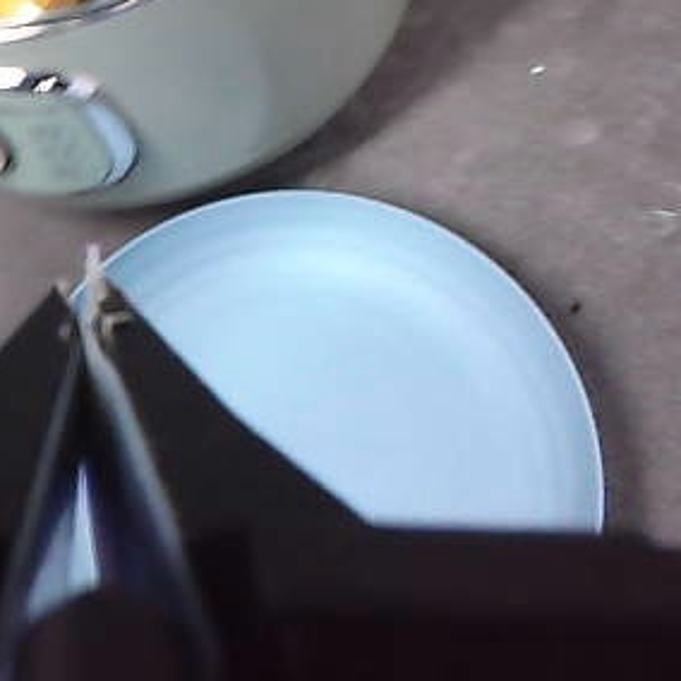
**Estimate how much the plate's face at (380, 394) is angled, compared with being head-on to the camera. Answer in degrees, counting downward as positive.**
-18

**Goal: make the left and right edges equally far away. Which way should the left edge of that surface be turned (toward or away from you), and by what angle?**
Turn it 7 degrees toward me

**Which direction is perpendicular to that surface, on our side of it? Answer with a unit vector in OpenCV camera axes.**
(-0.14, -0.36, -0.92)

